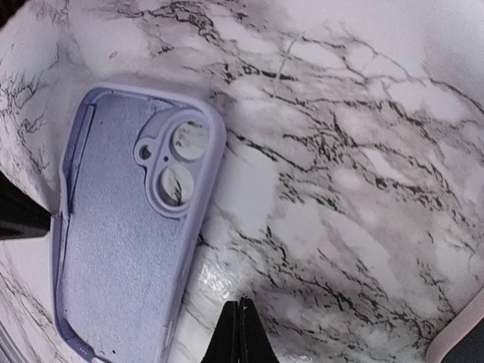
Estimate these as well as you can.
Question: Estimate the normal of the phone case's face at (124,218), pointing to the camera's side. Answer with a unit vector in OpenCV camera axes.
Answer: x=-0.21, y=0.03, z=-0.98

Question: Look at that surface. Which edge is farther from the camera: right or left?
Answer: the left edge

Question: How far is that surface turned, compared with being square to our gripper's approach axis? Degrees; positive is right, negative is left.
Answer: -15

